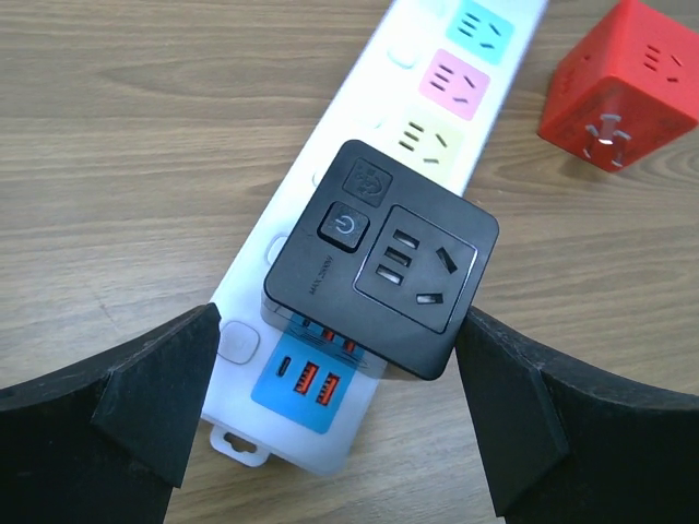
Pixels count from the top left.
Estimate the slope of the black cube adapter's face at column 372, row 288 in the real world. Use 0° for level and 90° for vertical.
4 degrees.
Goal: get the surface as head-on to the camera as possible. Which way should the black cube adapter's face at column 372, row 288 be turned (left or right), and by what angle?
Turn it 12 degrees left.
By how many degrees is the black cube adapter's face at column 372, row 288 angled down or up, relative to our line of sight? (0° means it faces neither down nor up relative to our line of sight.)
11 degrees up.
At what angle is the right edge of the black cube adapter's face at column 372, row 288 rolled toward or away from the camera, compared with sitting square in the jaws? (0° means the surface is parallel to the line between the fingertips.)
9 degrees away from the camera.
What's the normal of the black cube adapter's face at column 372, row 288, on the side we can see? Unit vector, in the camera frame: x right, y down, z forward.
x=0.15, y=-0.24, z=-0.96
